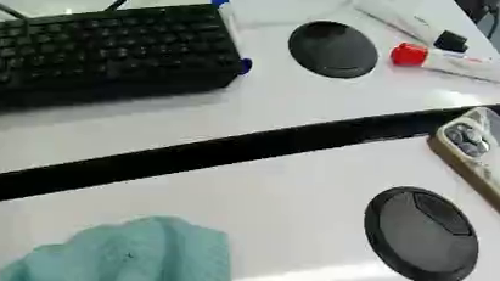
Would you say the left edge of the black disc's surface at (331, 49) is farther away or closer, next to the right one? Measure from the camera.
closer
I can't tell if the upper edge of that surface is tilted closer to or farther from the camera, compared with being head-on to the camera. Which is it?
farther
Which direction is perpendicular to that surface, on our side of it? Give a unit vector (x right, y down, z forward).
[0.26, -0.69, -0.67]
